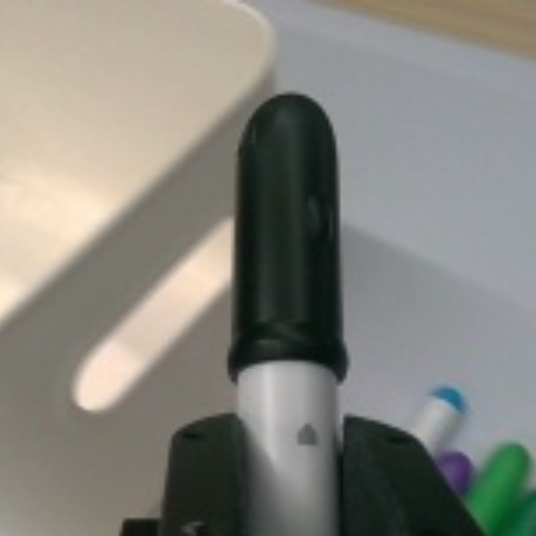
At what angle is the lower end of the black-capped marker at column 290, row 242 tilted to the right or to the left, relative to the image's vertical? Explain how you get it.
Ends: lower column 288, row 381; upper column 293, row 92
Result: 1° left
